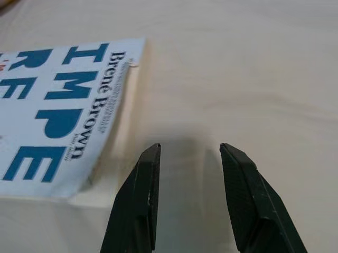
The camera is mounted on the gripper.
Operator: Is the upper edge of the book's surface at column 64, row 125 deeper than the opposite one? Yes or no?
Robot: yes
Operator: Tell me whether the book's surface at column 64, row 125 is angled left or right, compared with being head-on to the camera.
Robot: left
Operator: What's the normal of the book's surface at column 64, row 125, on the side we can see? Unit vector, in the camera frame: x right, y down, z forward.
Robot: [-0.14, -0.54, -0.83]
